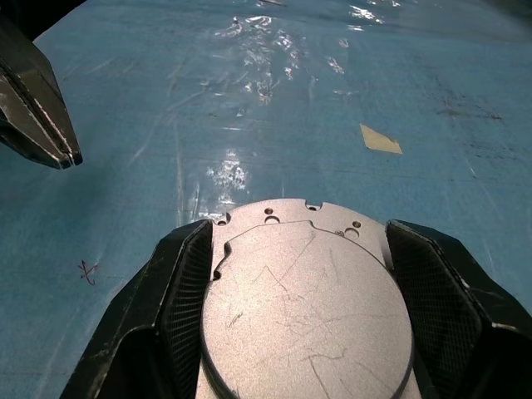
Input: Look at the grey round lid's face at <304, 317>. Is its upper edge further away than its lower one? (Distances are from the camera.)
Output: yes
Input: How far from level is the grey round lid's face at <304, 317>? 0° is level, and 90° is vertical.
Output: 6 degrees
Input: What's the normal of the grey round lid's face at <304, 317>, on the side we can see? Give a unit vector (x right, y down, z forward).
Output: (0.03, -0.73, -0.68)
